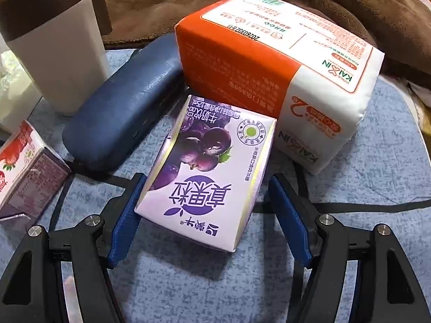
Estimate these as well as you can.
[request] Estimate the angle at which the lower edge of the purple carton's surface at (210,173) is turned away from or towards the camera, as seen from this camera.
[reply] towards the camera by 21°
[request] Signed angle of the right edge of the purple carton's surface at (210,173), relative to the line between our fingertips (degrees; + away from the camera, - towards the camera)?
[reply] -5
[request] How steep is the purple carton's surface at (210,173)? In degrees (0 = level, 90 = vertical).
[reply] 4°
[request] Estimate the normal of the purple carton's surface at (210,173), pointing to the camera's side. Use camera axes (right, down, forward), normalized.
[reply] [-0.05, -0.41, -0.91]
